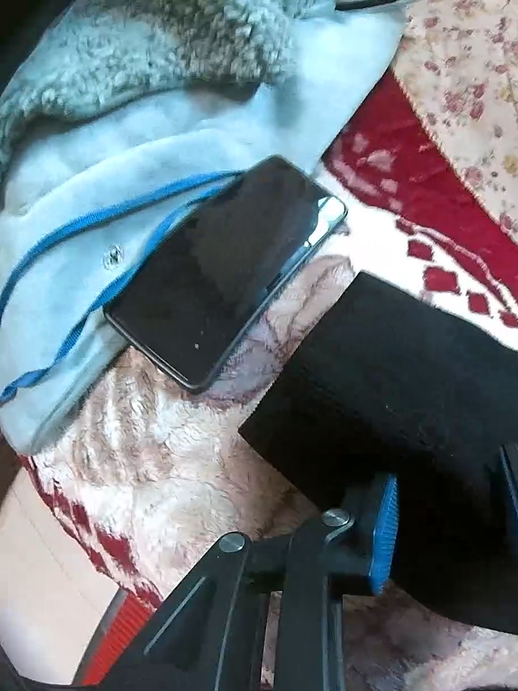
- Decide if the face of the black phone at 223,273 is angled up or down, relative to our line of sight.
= Up
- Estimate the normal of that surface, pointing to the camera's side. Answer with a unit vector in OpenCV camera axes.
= (0.15, -0.36, -0.92)
